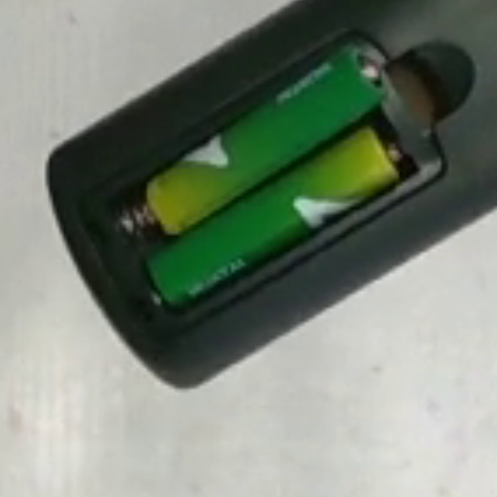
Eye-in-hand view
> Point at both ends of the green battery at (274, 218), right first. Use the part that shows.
(392, 148) and (154, 289)
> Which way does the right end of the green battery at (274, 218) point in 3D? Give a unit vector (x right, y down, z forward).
(0.86, -0.50, -0.13)
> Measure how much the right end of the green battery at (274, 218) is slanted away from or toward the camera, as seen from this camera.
6 degrees toward.
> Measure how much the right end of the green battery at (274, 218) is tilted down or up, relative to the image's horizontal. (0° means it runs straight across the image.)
31 degrees up.
